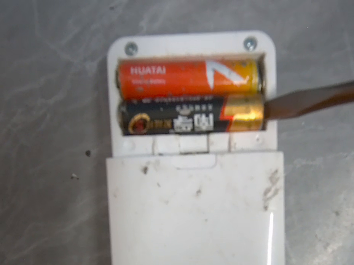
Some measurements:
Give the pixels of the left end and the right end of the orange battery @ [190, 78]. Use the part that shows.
[117, 82] and [263, 74]
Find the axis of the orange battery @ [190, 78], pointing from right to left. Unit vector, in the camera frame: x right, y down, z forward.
x=-0.99, y=0.07, z=0.08
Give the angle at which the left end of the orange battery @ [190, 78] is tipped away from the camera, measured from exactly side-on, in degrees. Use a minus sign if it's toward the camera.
1
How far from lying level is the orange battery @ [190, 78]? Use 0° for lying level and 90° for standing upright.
5 deg
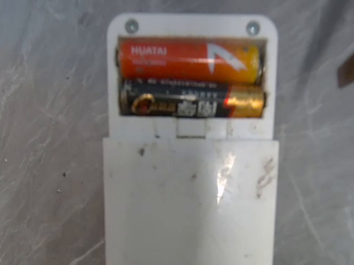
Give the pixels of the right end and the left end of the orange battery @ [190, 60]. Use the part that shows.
[262, 65] and [117, 55]
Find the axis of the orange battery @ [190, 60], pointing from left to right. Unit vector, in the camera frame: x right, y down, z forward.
x=1.00, y=0.05, z=-0.03
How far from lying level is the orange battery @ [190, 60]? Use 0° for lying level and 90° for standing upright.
26 deg
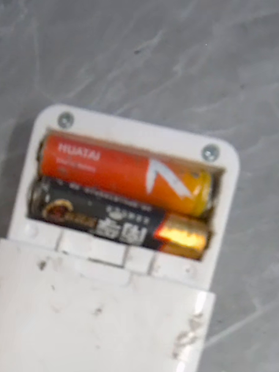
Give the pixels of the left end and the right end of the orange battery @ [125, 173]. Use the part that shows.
[40, 149] and [213, 198]
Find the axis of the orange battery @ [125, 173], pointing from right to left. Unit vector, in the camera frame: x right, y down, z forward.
x=-0.96, y=-0.28, z=-0.04
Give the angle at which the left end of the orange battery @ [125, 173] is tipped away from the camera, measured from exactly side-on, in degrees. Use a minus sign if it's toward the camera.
0
